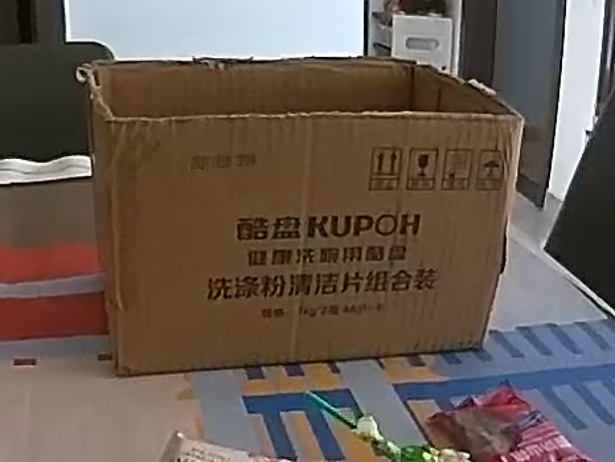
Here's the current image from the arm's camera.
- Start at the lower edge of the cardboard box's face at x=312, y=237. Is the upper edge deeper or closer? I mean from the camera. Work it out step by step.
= Normal (right, down, forward): (0.26, 0.41, -0.87)
Result: closer
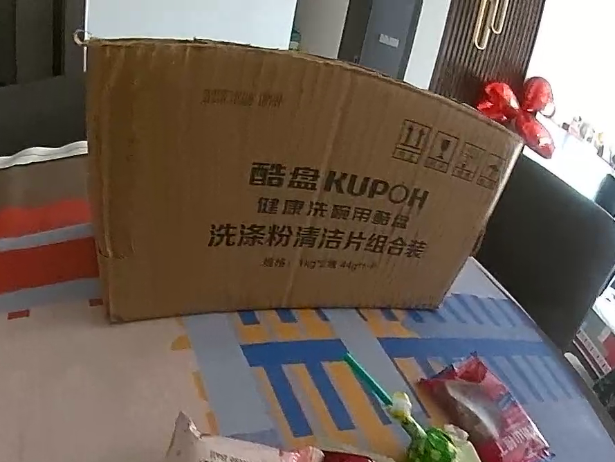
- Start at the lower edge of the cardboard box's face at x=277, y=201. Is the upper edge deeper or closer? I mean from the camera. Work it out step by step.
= Normal (right, down, forward): (0.38, 0.50, -0.78)
Result: closer
